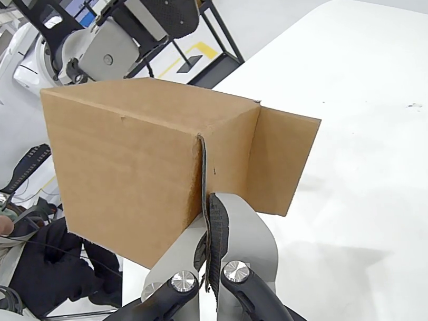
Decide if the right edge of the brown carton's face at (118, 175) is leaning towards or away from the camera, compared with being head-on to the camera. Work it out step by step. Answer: Normal (right, down, forward): [-0.38, 0.28, -0.89]
Result: Towards the camera.
